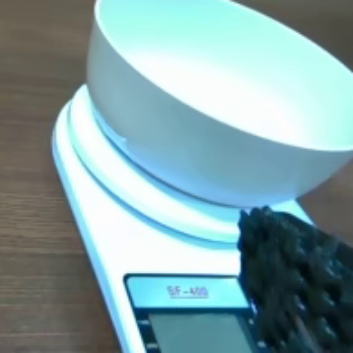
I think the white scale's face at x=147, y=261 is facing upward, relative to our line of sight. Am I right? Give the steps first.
Normal (right, down, forward): [0.40, -0.66, -0.64]
Result: yep
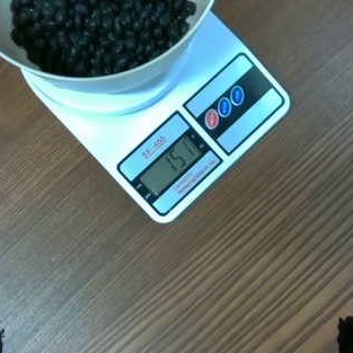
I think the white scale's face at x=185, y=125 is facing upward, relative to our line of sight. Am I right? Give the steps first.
Normal (right, down, forward): [0.09, -0.07, -0.99]
Result: yep
